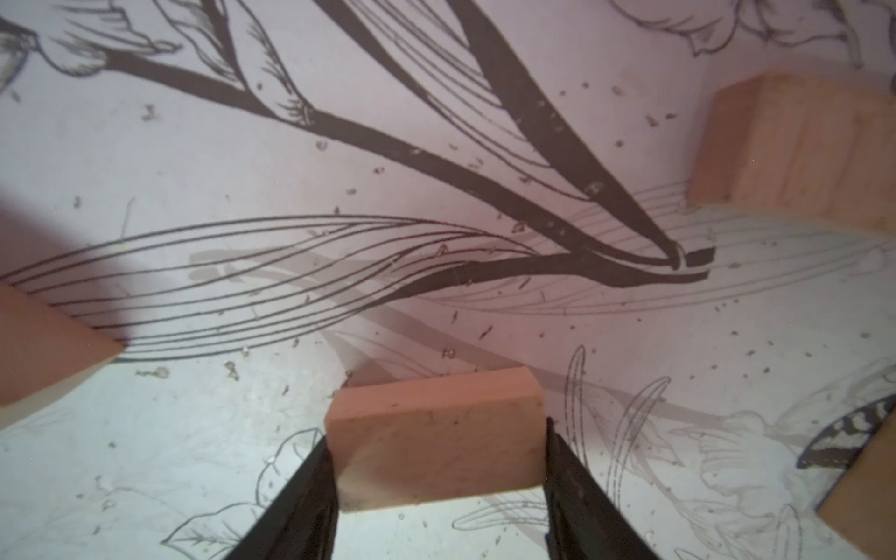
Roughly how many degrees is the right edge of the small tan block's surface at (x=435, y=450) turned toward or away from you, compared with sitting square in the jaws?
away from me by 3 degrees
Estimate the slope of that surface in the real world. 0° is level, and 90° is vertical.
3 degrees
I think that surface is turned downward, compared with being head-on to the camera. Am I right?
yes
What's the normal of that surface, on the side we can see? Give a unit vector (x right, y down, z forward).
(0.06, 0.15, -0.99)
